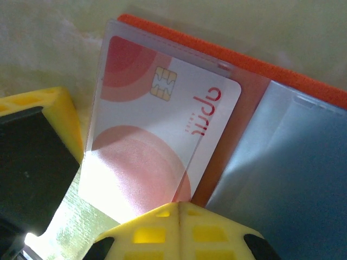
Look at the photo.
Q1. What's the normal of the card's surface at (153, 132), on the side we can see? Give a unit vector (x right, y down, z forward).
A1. (-0.41, 0.25, -0.88)

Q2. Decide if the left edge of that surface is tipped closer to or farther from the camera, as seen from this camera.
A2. farther

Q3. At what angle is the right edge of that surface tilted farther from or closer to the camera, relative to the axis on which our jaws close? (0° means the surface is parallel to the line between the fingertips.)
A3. closer by 24°

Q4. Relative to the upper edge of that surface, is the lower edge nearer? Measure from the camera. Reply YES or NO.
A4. NO

